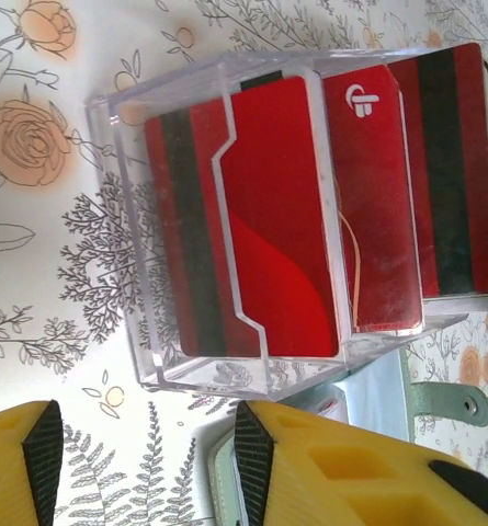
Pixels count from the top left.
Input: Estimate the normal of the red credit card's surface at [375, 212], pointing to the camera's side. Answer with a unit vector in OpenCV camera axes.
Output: x=-0.02, y=0.19, z=-0.98
